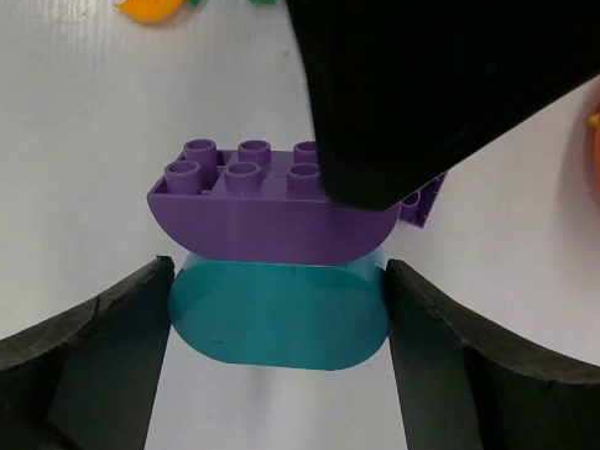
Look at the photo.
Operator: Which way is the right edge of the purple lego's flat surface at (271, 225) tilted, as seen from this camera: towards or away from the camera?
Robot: towards
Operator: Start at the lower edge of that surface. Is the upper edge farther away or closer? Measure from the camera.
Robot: closer
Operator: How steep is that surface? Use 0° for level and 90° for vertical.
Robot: 21 degrees
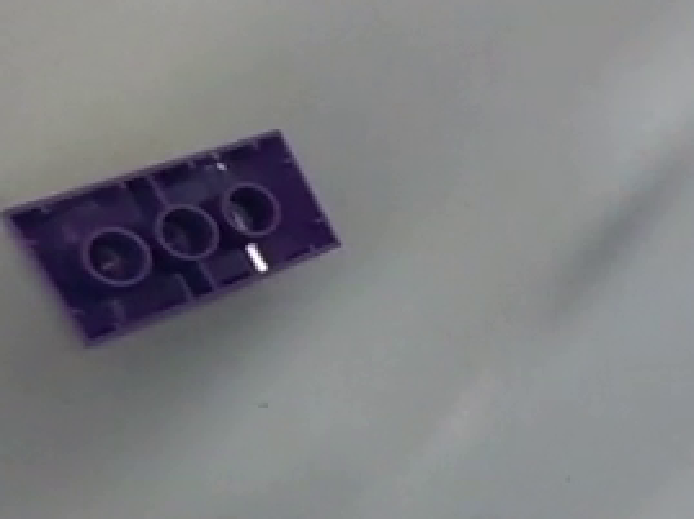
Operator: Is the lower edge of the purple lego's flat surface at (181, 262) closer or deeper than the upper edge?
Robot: closer
